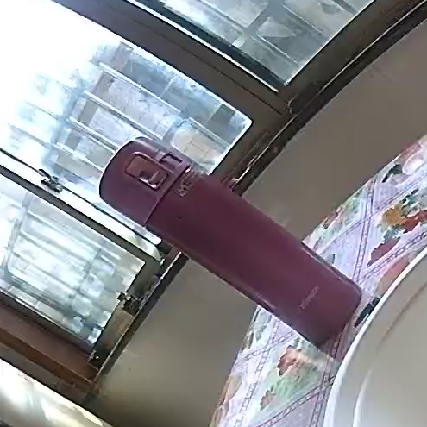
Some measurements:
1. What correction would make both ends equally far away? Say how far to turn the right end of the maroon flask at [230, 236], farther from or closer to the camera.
Turn it 6 degrees closer to the camera.
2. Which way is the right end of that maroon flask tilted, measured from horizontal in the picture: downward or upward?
Downward.
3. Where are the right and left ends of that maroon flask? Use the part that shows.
[346, 321] and [111, 159]
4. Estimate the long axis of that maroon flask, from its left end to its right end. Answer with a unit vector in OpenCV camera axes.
x=0.81, y=0.59, z=0.04
